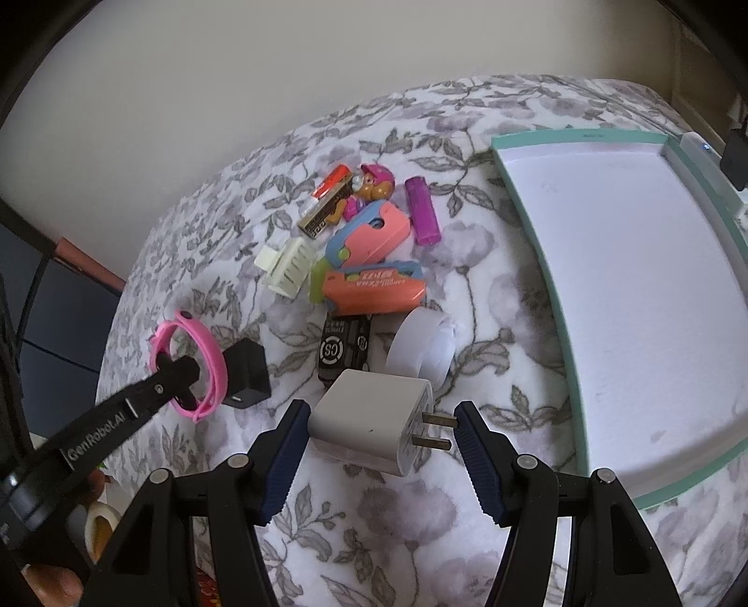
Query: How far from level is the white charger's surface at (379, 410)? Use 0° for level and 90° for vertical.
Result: 40°
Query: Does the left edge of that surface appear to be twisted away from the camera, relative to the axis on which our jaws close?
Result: Yes
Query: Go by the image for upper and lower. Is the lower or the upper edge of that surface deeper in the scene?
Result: Upper
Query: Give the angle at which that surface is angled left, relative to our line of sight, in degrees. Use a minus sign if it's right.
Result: 13
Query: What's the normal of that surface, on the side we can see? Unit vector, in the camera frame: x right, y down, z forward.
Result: (-0.17, -0.90, -0.40)
